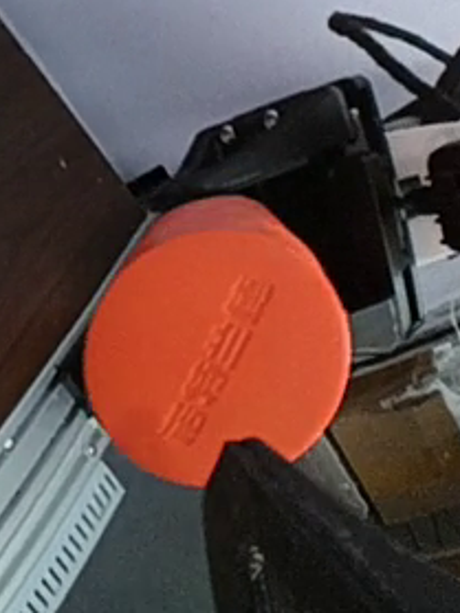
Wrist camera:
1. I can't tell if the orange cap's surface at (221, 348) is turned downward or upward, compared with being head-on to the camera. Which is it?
down
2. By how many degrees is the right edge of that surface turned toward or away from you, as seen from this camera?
1 deg away
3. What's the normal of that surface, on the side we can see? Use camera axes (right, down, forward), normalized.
(0.04, 0.24, -0.97)
